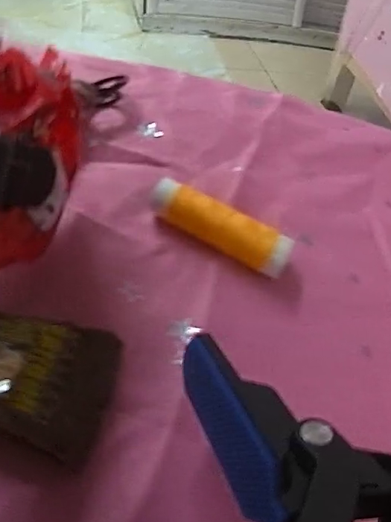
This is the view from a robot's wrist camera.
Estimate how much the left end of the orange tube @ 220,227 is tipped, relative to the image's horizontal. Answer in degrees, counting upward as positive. 29
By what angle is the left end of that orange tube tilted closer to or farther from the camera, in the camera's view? 6° farther.
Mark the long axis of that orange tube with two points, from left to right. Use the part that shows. 153,191 and 287,264
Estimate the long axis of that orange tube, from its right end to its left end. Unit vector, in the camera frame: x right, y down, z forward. (-0.87, -0.49, 0.11)
